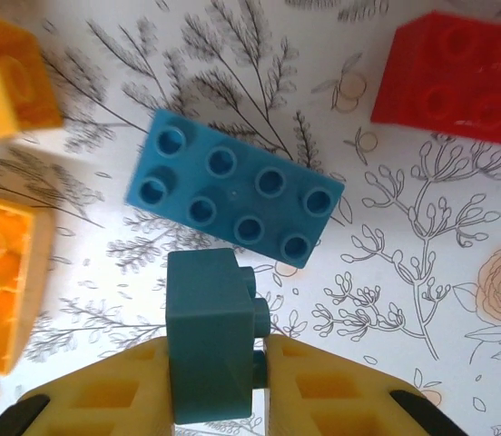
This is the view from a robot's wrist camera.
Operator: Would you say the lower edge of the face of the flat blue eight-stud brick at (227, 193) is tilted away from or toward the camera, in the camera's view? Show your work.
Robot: Normal (right, down, forward): (0.10, 0.23, -0.97)
Result: Away
